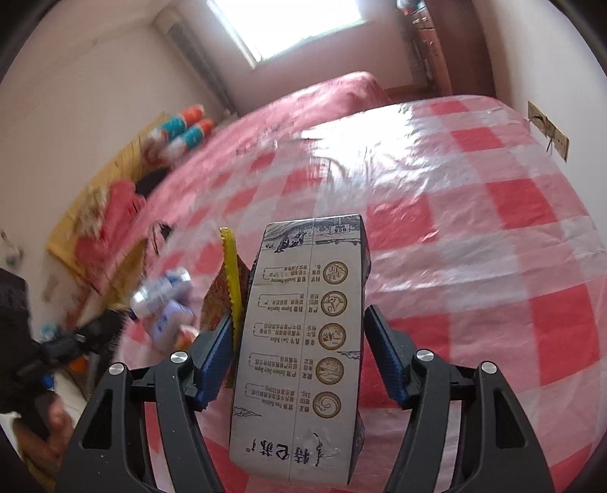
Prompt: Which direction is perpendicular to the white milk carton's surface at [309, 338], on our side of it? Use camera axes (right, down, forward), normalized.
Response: (-0.32, -0.55, -0.78)

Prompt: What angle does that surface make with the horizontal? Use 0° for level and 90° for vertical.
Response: 11°

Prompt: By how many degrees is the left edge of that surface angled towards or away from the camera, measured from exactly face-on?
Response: away from the camera by 17°

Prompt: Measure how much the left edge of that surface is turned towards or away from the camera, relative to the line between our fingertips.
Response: away from the camera by 18°

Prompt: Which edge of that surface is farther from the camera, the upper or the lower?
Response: the upper edge

